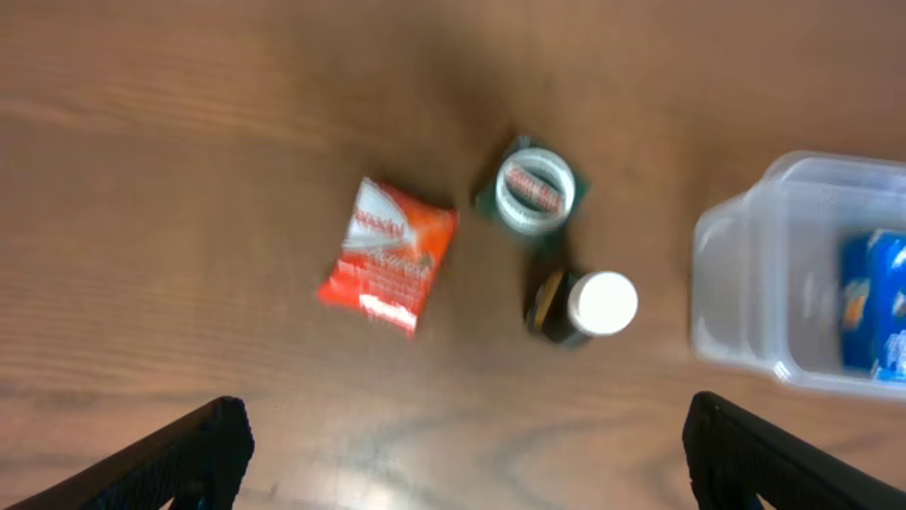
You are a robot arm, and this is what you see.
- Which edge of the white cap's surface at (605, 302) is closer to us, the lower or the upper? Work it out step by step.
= Normal (right, down, forward): [0.07, -0.23, -0.97]
Result: the lower edge
